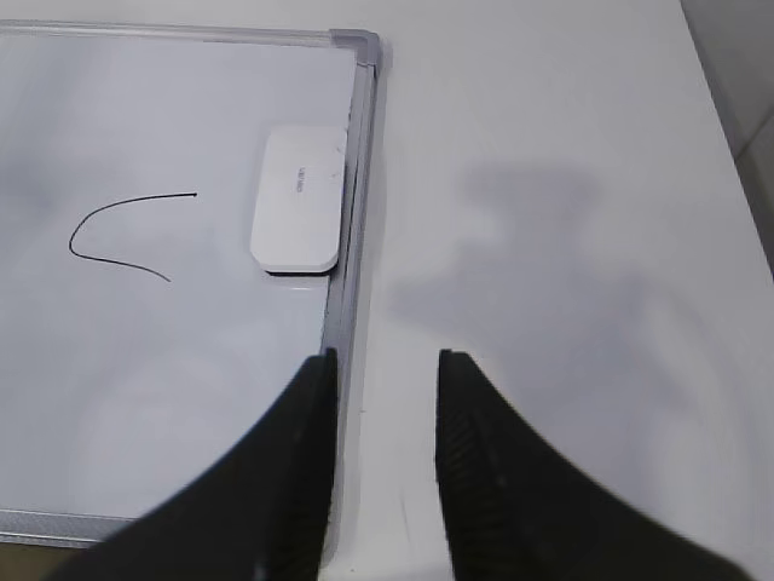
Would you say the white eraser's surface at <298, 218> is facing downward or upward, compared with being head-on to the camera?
up
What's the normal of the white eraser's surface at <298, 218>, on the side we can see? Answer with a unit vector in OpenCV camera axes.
x=-0.01, y=-0.44, z=-0.90
